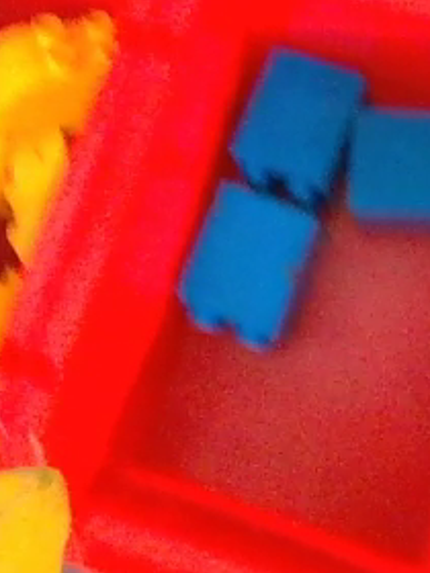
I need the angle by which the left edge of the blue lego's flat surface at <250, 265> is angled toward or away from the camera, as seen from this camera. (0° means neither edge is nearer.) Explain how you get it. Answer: Normal (right, down, forward): [-0.28, -0.07, -0.96]
Result: away from the camera by 14 degrees
